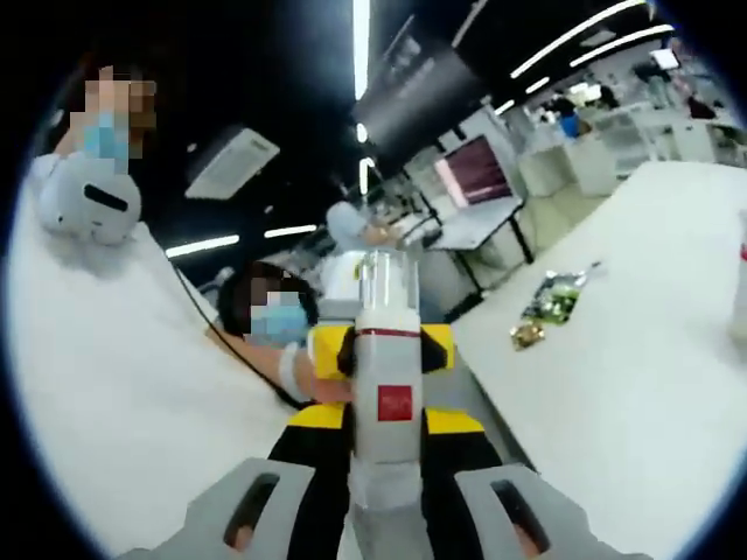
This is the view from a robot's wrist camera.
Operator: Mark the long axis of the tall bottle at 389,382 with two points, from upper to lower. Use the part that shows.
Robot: 390,251 and 388,510
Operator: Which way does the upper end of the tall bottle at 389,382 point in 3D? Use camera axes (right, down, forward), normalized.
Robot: x=0.03, y=-0.91, z=0.41
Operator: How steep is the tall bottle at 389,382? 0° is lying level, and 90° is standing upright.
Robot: 38 degrees
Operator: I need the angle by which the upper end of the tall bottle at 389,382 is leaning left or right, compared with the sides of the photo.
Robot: 1 degree right
